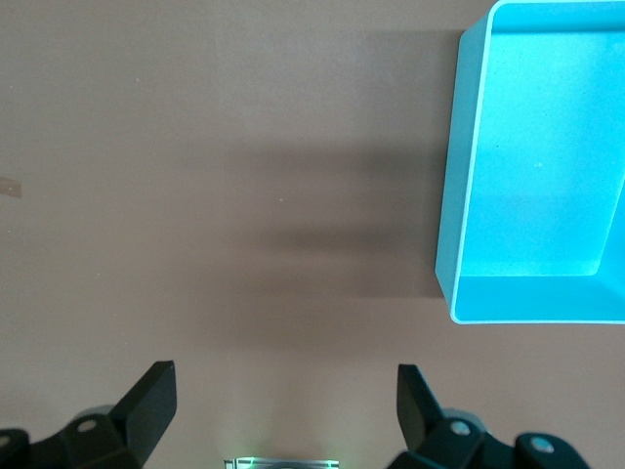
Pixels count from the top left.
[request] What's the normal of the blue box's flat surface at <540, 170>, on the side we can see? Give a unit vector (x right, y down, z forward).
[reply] (-0.03, 0.33, -0.94)
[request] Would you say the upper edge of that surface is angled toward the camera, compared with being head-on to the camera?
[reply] Yes
